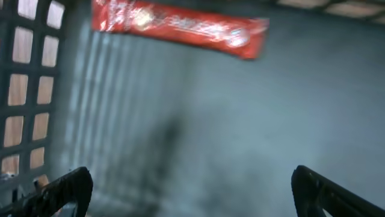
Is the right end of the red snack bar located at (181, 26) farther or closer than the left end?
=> closer
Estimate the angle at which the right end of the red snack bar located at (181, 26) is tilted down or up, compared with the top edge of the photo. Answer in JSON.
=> {"direction": "down", "degrees": 10}
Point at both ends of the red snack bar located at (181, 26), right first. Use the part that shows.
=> (264, 41) and (91, 11)
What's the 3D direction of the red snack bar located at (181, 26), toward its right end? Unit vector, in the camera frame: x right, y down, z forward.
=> [0.97, 0.21, -0.09]
